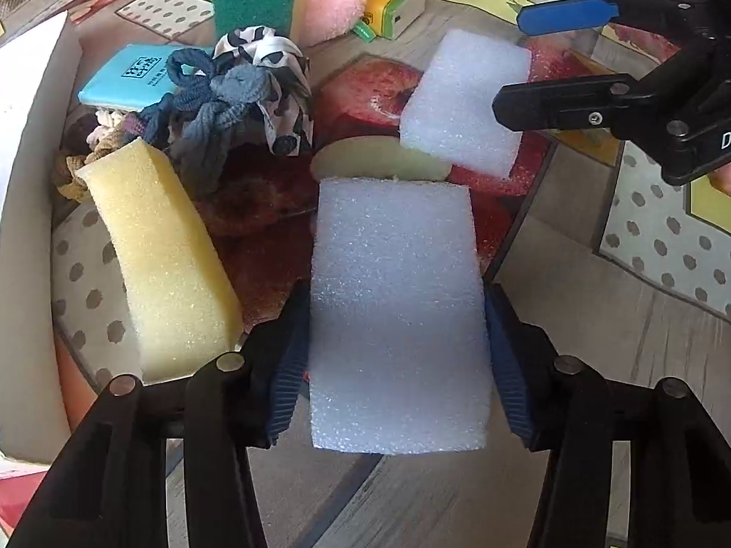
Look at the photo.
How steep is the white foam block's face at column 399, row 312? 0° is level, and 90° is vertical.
3°

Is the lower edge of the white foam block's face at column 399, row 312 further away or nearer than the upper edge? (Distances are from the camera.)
nearer

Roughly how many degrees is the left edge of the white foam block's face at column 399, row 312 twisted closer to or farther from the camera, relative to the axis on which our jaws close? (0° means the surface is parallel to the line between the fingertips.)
closer by 2°

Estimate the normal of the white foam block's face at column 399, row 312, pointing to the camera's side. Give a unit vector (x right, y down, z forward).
(-0.02, -0.37, -0.93)

